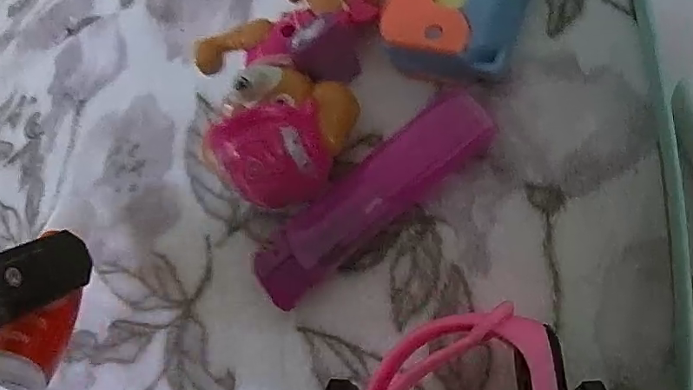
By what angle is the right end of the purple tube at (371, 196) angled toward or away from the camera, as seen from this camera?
toward the camera by 5°
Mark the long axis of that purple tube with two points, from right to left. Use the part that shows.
(481, 106) and (264, 290)
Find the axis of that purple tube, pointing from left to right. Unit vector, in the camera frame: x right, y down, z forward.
(0.76, -0.64, -0.11)
